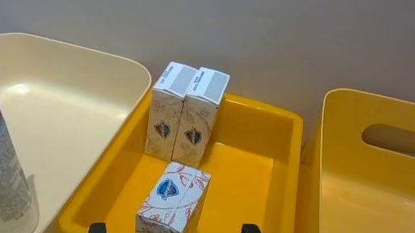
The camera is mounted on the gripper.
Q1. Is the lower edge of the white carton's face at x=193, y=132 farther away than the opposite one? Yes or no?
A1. Yes.

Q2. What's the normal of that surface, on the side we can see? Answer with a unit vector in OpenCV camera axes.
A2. (-0.22, 0.55, -0.80)

